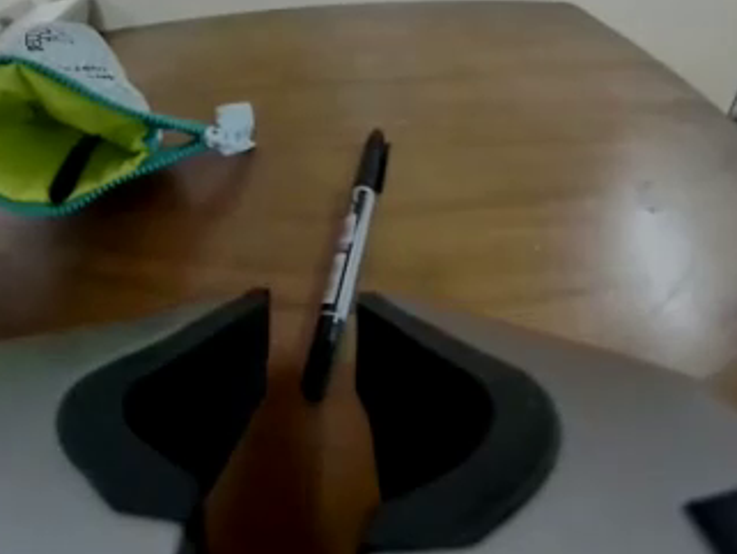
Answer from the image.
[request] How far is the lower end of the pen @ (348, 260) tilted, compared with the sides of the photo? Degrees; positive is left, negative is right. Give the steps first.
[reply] Ends: lower (307, 399); upper (380, 130)
Result: 15
